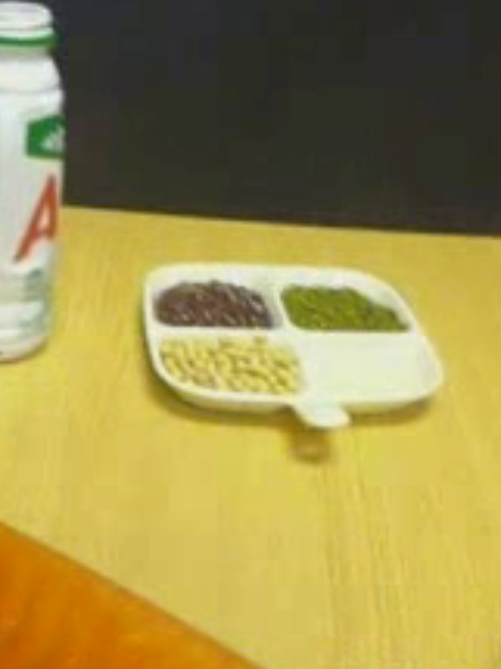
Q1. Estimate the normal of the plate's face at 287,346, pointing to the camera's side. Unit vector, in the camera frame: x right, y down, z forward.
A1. [0.14, -0.86, -0.49]

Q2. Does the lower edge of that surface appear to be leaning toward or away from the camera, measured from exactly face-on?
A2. Toward the camera.

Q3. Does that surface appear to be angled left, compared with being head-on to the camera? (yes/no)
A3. No.

